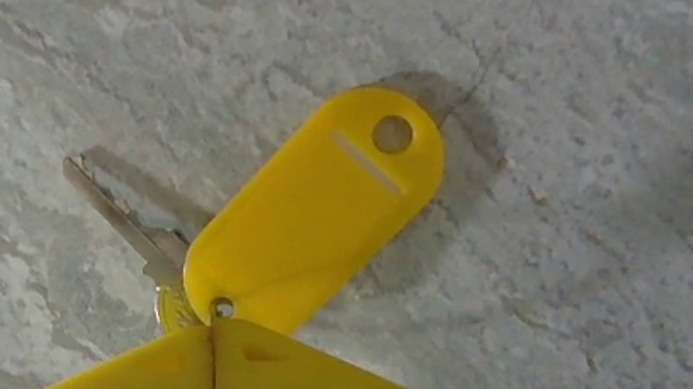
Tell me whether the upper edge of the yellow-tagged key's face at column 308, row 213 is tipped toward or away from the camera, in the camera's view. toward
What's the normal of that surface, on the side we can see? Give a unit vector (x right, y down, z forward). [0.08, 0.27, -0.96]
